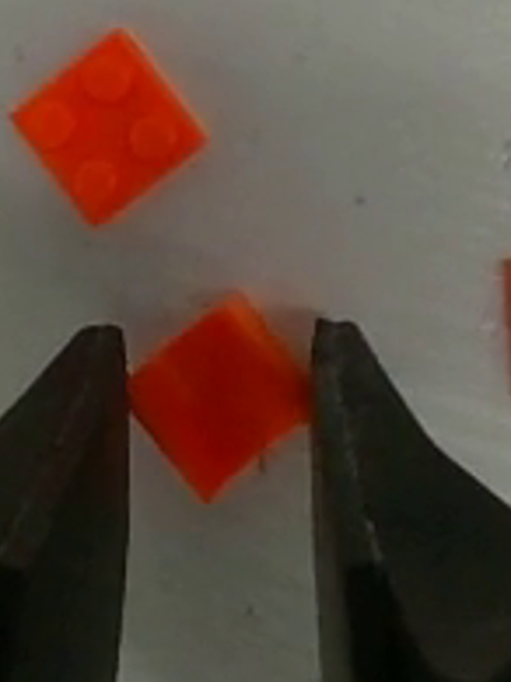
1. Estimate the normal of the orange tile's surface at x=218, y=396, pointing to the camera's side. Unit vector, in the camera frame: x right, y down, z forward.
(-0.15, 0.20, -0.97)
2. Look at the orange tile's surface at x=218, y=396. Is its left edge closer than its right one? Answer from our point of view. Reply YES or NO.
NO
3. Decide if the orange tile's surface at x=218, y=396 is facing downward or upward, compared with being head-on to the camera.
Down.
